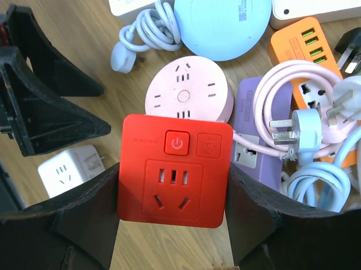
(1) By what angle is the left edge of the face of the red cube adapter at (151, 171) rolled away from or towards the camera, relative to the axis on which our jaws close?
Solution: 0°
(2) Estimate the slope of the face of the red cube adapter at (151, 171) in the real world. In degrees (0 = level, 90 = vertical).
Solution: 14°
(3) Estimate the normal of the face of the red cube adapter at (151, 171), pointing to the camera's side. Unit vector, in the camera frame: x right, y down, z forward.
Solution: [-0.01, 0.02, -1.00]
